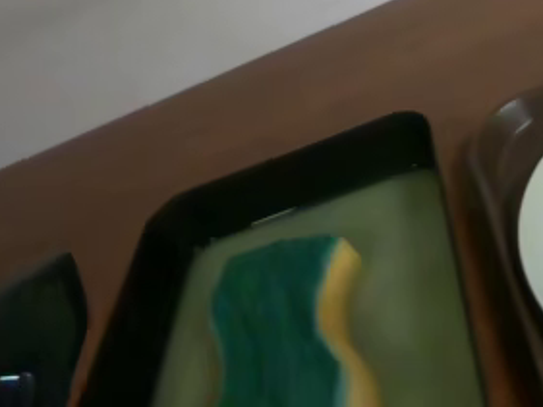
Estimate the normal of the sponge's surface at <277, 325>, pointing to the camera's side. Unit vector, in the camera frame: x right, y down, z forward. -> [-0.45, -0.70, -0.56]
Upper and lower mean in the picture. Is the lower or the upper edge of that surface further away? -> the upper edge
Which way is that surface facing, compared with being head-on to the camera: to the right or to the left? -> to the left
